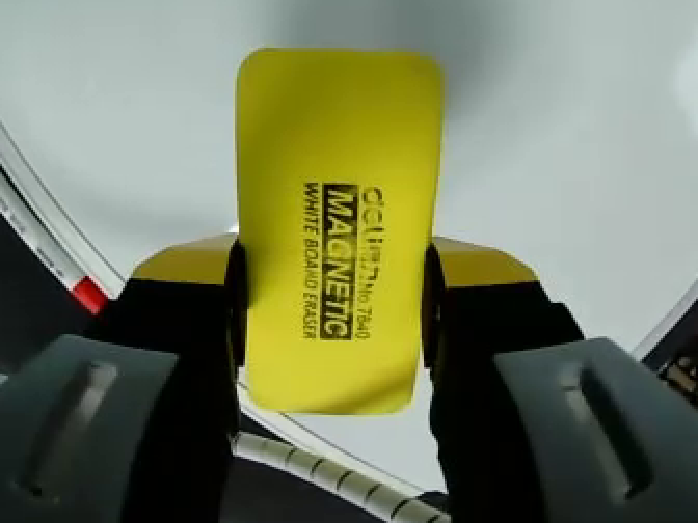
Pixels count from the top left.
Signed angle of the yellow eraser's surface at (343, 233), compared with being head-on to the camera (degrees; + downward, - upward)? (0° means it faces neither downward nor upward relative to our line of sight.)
22
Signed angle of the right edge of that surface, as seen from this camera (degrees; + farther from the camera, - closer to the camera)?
0
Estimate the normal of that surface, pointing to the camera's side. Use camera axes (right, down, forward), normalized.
(0.02, 0.44, -0.90)
